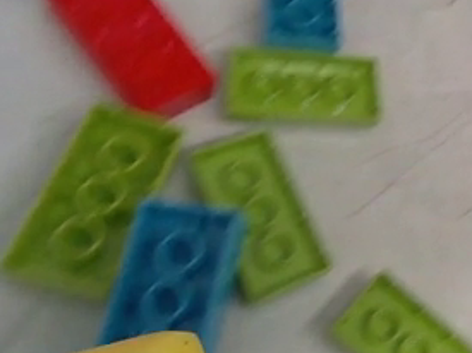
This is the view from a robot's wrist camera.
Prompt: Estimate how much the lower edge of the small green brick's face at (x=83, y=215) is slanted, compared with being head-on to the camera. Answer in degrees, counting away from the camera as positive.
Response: -17

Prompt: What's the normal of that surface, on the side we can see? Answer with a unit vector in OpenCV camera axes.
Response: (0.14, -0.33, -0.93)

